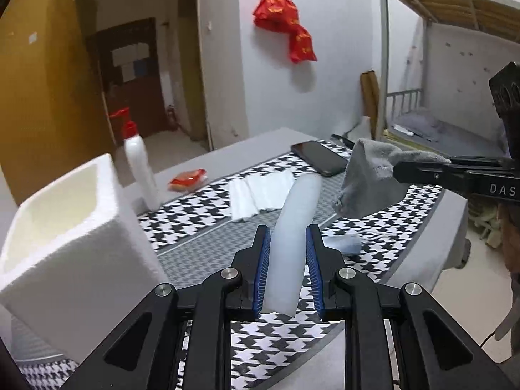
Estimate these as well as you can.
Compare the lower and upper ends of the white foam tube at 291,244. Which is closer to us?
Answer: Lower.
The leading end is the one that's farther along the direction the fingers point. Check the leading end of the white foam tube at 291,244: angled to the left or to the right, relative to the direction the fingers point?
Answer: Right.
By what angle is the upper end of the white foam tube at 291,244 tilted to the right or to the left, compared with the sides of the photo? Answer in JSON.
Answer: {"direction": "right", "degrees": 11}
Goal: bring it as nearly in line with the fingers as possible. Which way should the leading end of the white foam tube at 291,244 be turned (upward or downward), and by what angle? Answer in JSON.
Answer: {"turn": "down", "degrees": 30}
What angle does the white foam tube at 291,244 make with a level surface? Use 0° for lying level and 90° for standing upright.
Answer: 14°.
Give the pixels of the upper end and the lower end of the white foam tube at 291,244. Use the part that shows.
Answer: 305,171 and 276,315
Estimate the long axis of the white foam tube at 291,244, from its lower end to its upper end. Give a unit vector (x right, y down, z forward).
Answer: (0.26, -0.76, 0.59)
